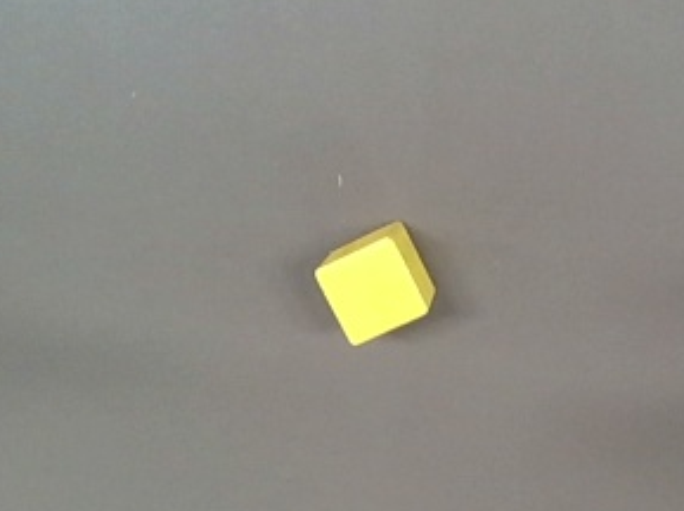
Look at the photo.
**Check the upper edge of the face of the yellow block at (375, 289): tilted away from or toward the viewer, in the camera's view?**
toward the viewer

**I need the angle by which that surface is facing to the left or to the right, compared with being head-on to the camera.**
9 deg to the left

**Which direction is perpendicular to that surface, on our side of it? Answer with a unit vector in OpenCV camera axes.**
x=-0.19, y=0.17, z=-0.97

